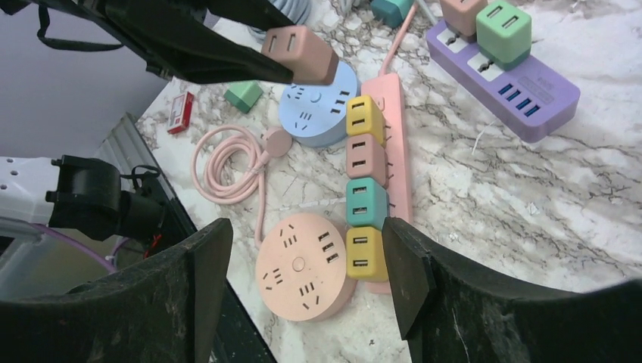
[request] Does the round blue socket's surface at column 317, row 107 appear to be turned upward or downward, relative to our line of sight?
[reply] upward
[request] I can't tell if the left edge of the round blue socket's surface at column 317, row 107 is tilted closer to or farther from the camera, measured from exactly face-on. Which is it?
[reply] farther from the camera
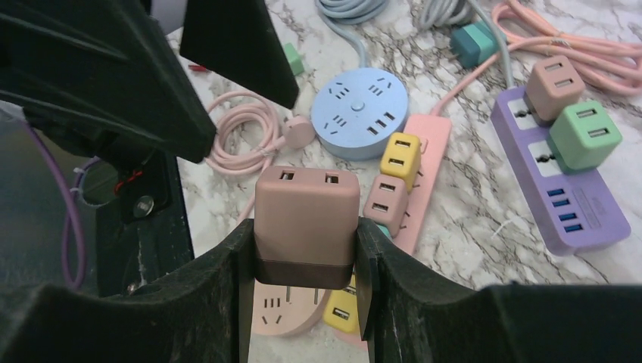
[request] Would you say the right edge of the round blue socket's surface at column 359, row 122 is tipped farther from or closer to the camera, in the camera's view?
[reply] closer to the camera
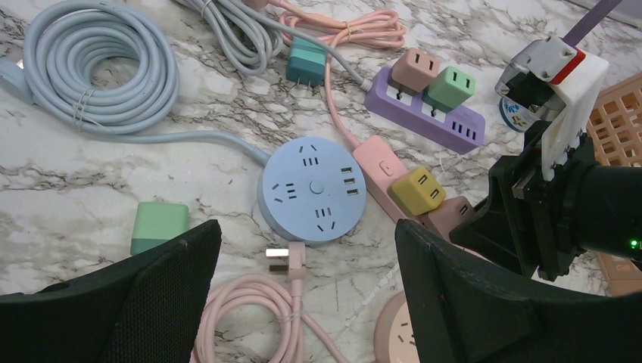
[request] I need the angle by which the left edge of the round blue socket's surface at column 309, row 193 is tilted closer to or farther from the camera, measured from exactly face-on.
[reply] closer to the camera by 17 deg
